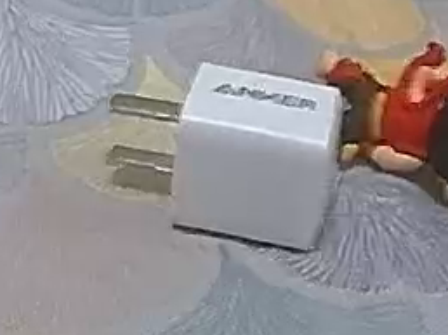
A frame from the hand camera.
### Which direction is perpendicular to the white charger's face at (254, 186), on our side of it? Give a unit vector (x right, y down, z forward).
x=-0.16, y=0.52, z=-0.84

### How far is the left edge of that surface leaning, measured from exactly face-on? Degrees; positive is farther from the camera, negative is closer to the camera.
10

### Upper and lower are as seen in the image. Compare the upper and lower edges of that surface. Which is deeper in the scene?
lower

